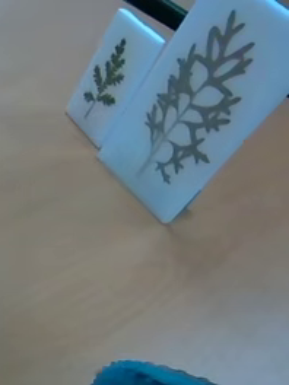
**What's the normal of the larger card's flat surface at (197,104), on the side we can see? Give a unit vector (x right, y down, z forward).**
(-0.63, 0.16, -0.76)

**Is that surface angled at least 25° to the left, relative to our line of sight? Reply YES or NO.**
YES

